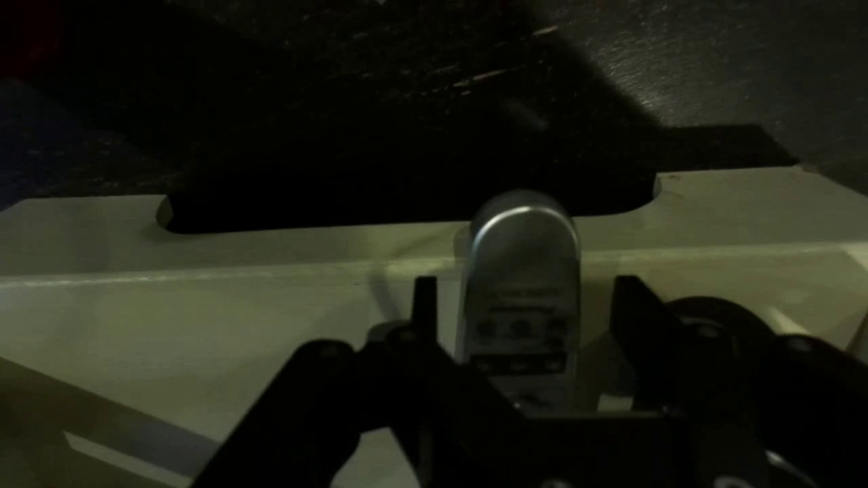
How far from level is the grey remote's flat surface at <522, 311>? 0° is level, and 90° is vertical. 3°
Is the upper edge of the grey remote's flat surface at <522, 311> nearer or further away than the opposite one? Nearer
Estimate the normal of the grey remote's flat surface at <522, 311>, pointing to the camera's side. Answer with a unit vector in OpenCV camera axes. [0.00, 0.40, -0.92]
